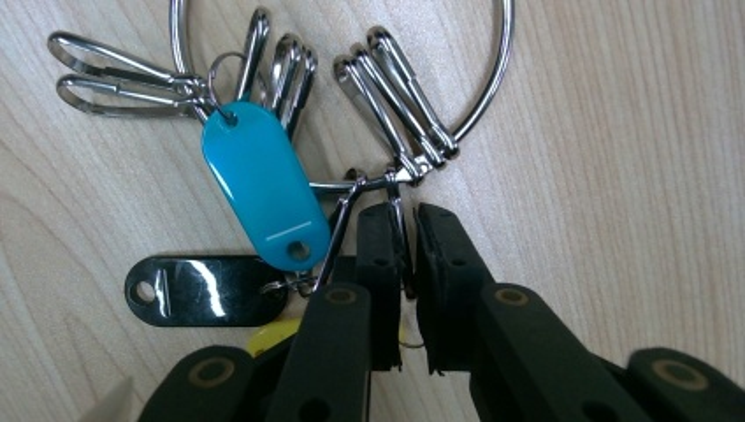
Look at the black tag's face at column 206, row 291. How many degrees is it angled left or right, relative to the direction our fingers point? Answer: 2° right.
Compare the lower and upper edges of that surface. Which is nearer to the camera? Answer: Upper.
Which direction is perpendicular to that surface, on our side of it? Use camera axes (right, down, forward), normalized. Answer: x=0.05, y=0.17, z=-0.98
